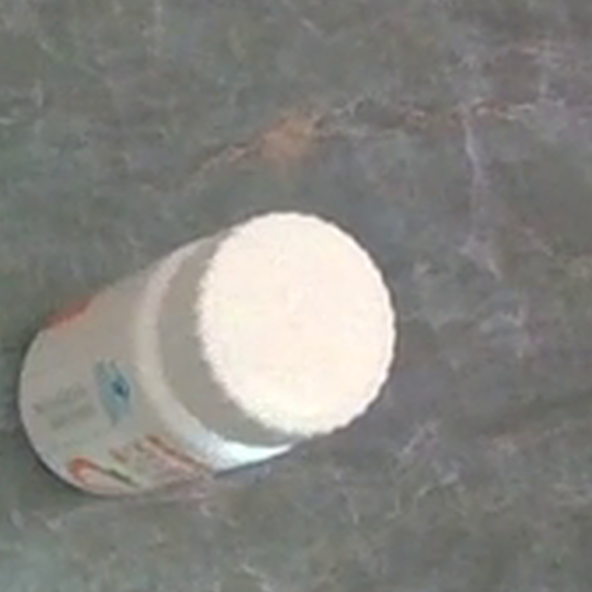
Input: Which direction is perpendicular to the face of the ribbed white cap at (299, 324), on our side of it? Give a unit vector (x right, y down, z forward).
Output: [0.50, -0.23, -0.84]
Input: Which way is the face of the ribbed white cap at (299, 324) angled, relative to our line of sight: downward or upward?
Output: up
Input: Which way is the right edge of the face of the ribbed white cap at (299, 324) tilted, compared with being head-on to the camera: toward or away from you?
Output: away
